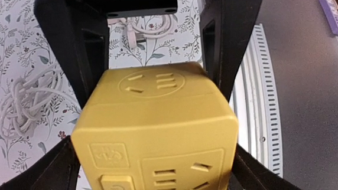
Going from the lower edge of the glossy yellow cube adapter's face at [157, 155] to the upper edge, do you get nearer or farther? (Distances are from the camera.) nearer
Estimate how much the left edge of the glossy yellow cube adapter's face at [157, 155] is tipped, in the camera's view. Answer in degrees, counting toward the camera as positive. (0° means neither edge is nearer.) 3
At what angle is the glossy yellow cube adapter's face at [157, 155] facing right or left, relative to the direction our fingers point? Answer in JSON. {"direction": "none", "degrees": 0}
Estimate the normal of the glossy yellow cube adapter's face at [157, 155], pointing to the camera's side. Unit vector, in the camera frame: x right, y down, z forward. x=0.10, y=0.45, z=-0.89
